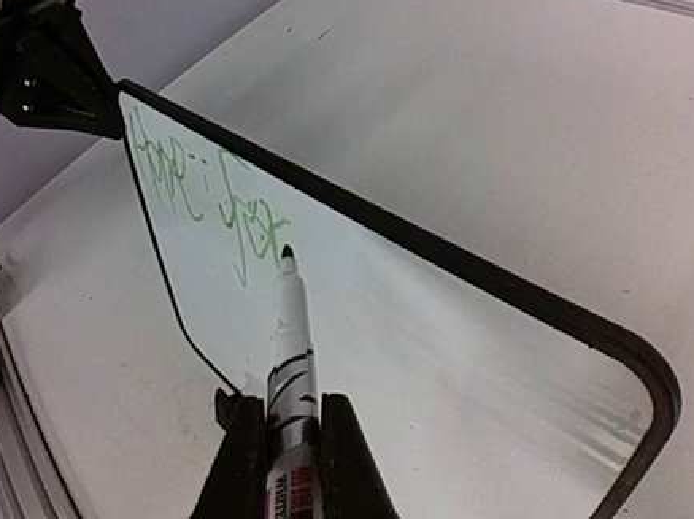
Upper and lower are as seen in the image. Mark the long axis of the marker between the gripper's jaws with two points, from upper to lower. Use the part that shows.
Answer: (x=292, y=246) and (x=293, y=518)
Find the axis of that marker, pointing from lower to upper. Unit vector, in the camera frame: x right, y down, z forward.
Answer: (-0.09, -0.52, 0.85)
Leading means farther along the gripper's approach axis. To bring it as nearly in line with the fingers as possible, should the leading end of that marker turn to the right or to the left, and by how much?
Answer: 0°
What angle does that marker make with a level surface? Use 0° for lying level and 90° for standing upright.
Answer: 20°
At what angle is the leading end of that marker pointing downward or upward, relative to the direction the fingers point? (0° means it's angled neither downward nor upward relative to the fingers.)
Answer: Downward by 8°
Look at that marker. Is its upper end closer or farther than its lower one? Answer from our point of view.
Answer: Farther
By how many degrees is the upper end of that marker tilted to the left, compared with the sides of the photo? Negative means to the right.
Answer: 0
